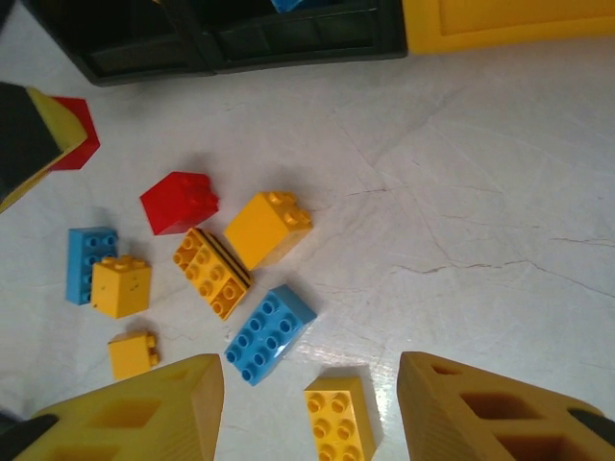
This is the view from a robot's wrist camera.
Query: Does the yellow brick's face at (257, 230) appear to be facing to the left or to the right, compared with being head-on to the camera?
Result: to the left
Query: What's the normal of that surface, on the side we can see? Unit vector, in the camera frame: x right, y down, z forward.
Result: x=-0.44, y=0.07, z=-0.89
